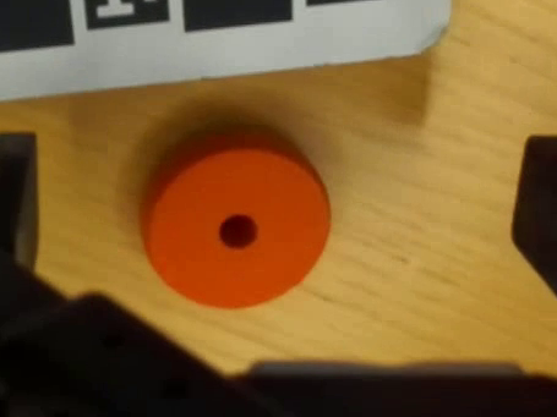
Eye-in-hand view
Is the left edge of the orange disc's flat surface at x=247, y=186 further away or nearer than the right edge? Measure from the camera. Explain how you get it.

Normal (right, down, forward): (0.24, 0.47, -0.85)
Result: nearer

